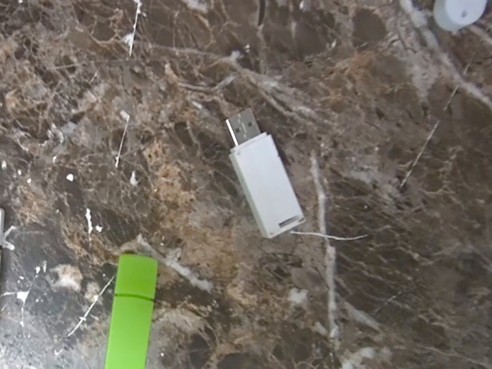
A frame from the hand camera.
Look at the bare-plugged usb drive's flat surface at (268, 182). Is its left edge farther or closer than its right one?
closer
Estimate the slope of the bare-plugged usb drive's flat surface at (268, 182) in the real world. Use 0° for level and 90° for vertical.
3 degrees
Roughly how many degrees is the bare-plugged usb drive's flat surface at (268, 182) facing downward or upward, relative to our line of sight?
4 degrees upward
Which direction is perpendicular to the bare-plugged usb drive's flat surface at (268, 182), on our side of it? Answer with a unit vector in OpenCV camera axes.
x=0.32, y=-0.06, z=-0.95
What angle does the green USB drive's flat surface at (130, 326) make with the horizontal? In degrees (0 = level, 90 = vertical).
1 degree
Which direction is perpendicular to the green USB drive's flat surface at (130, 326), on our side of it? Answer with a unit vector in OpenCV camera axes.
x=0.35, y=-0.06, z=-0.94
